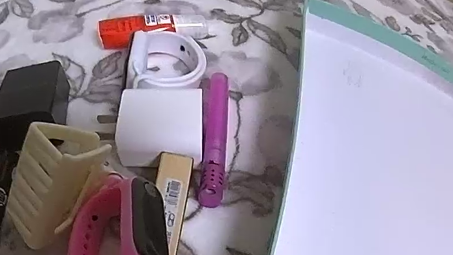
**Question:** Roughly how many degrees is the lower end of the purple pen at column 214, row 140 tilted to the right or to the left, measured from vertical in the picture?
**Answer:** 3° to the left

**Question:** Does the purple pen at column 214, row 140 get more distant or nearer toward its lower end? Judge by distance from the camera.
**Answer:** Nearer

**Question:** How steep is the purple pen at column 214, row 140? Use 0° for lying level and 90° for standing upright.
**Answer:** 0°

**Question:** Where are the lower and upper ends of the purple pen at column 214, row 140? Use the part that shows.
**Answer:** column 209, row 208 and column 216, row 72

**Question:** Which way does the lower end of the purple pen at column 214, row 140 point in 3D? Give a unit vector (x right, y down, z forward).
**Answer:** x=-0.04, y=0.76, z=-0.65

